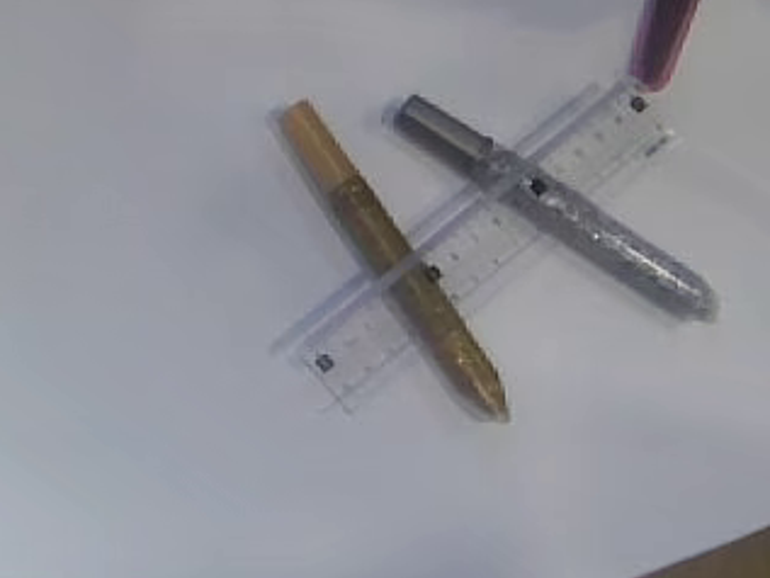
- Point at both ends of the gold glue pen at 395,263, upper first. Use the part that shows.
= 289,108 and 504,421
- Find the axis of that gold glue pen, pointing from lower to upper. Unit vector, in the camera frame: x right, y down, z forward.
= [-0.55, -0.83, 0.04]
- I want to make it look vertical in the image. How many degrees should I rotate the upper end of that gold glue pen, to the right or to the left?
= turn it 34° right
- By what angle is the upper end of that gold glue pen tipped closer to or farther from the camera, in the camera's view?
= 3° farther
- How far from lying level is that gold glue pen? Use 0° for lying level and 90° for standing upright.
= 0°
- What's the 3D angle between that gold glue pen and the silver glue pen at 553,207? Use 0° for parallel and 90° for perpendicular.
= 23°
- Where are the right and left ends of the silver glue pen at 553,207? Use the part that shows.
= 715,316 and 402,106
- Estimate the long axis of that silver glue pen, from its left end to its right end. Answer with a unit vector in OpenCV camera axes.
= [0.80, 0.58, 0.15]
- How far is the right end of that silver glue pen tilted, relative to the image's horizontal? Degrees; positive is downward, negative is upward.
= 34
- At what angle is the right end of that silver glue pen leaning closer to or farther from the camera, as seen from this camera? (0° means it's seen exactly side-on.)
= 12° farther
